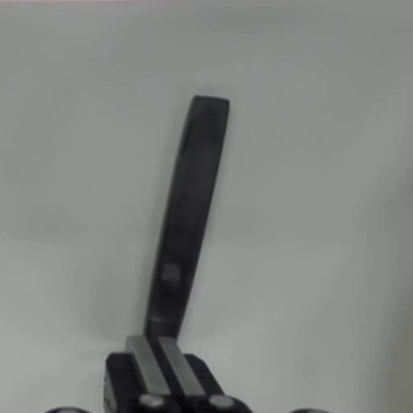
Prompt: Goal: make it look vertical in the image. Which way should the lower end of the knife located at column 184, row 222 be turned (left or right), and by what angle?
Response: turn it right by 12°

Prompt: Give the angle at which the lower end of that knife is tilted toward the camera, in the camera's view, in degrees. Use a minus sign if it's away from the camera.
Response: -5

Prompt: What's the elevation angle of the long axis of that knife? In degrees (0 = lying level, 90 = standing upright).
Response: 1°

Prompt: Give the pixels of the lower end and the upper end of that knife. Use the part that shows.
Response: column 158, row 340 and column 212, row 96

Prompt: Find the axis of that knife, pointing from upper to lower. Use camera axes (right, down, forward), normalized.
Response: x=-0.20, y=0.98, z=0.06

